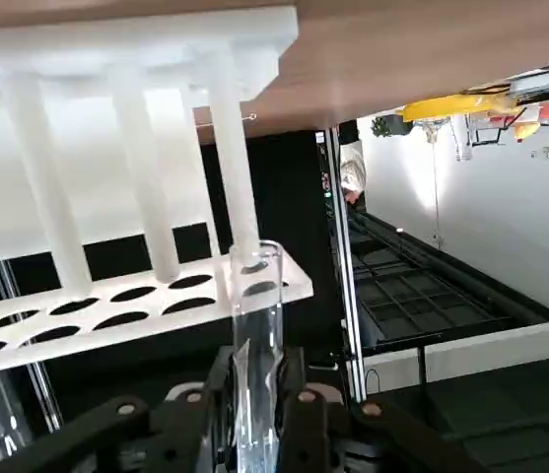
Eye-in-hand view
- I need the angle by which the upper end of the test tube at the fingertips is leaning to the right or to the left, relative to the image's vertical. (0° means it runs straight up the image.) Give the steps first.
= Ends: upper 258,240; lower 253,472
Result: to the right by 1 deg
